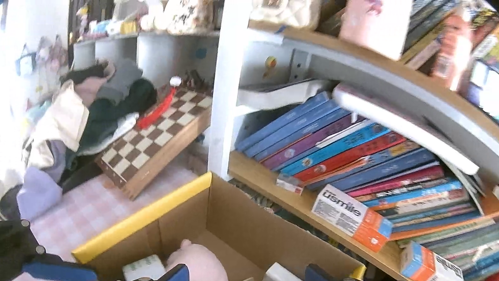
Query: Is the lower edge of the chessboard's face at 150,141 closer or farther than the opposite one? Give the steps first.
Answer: Normal (right, down, forward): x=-0.12, y=-0.69, z=-0.71
Result: closer
